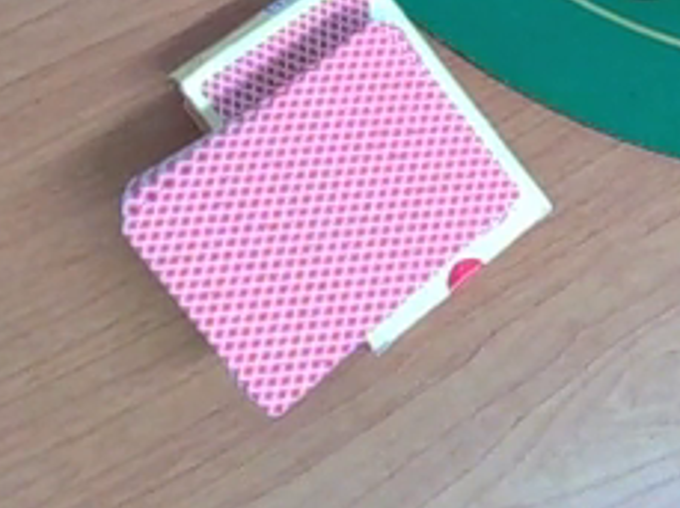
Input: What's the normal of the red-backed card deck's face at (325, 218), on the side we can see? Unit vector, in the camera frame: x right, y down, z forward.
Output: [0.14, -0.08, -0.99]
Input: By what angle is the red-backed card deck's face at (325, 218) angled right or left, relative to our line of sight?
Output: 7 degrees right.
